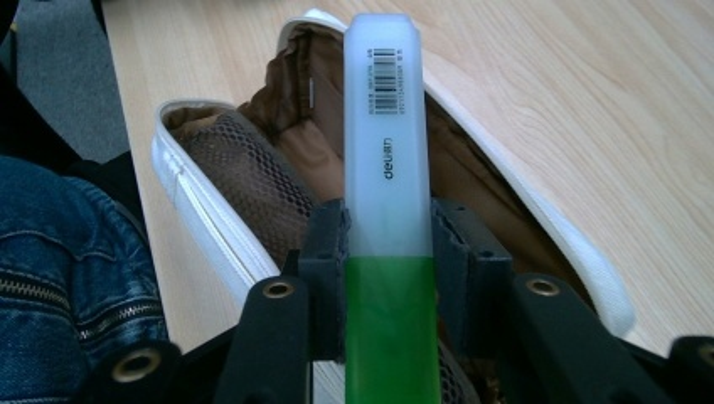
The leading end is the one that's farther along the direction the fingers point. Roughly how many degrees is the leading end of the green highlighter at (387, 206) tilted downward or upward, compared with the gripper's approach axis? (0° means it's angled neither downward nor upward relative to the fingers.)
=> 60 deg upward
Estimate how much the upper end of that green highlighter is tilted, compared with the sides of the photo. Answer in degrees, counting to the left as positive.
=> 2
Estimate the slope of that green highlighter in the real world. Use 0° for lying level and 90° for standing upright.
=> 9 deg
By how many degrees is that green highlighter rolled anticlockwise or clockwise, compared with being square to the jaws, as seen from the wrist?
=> 2 deg anticlockwise
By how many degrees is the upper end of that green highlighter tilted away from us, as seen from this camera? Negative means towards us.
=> 15
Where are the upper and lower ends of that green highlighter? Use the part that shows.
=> (378, 13) and (395, 403)
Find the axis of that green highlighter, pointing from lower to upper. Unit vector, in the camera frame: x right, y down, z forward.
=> x=-0.02, y=-0.98, z=0.22
